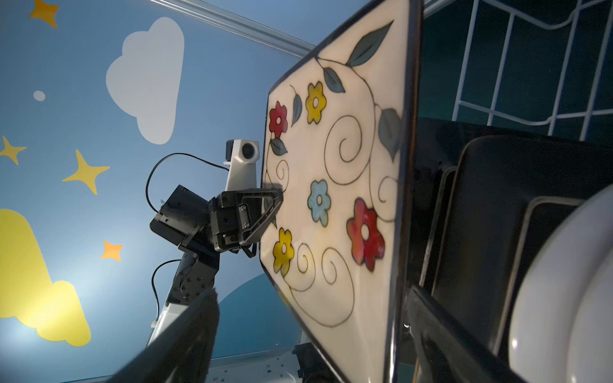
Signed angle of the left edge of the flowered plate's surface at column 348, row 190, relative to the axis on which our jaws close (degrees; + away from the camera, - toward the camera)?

61

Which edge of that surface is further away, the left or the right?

left

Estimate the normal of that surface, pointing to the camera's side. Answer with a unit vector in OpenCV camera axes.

[-0.87, -0.02, -0.49]

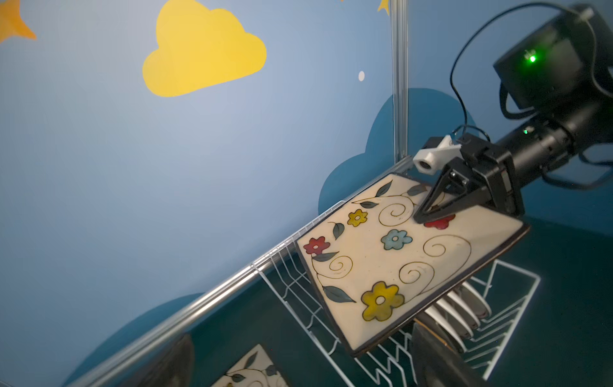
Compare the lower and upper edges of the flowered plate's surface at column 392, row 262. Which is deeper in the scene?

upper

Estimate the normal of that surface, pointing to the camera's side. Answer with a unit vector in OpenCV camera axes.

[-0.48, -0.75, -0.45]

